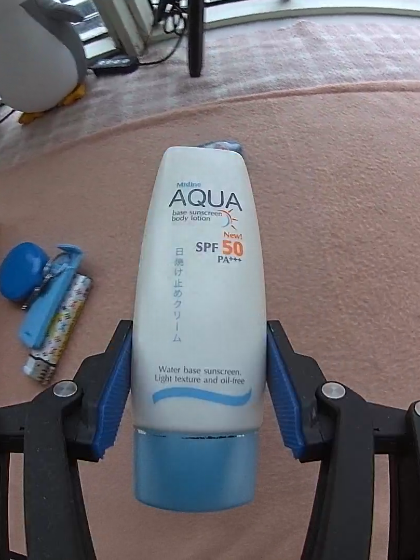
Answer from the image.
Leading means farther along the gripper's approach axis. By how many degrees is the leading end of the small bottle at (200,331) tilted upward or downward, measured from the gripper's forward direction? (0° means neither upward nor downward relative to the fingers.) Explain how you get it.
Ends: upper (208,147); lower (191,511)
Axis, lower to upper (right, down, forward): [0.03, -0.95, 0.32]
Fingers: [-0.04, -0.36, 0.93]
Result: 51 deg up
